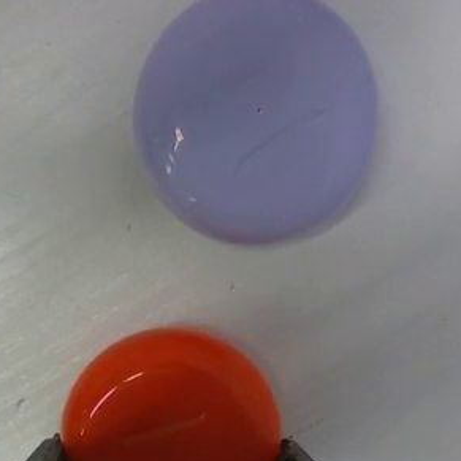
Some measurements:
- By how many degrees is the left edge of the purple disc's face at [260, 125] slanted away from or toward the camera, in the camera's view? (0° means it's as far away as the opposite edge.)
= 6° toward the camera
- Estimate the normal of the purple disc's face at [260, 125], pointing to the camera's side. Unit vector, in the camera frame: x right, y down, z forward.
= x=0.07, y=0.04, z=-1.00
